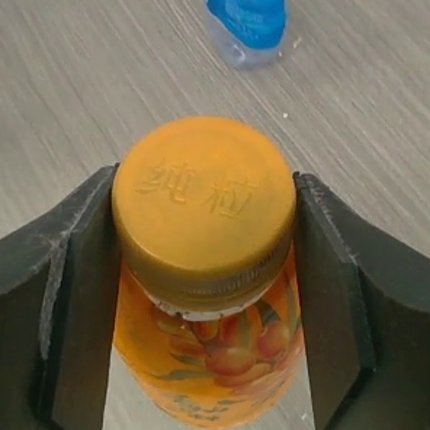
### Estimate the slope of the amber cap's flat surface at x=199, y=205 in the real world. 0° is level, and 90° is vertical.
12 degrees.

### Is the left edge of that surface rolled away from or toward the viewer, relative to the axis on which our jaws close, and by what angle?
0 degrees.

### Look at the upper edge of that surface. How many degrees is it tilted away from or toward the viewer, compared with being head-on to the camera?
27 degrees away from the viewer.

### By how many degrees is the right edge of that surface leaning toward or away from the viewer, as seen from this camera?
1 degree toward the viewer.

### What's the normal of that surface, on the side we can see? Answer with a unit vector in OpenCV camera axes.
[0.00, -0.45, -0.90]

